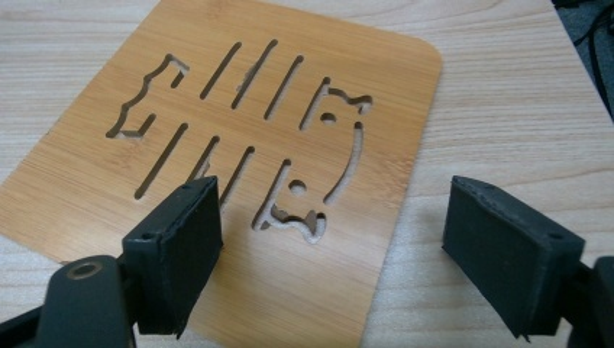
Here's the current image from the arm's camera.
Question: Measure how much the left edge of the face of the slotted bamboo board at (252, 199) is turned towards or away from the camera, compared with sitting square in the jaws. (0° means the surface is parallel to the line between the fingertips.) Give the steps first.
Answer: Normal (right, down, forward): [-0.04, -0.42, -0.91]
Line between the fingertips: [1.00, 0.01, 0.01]
Result: 3° away

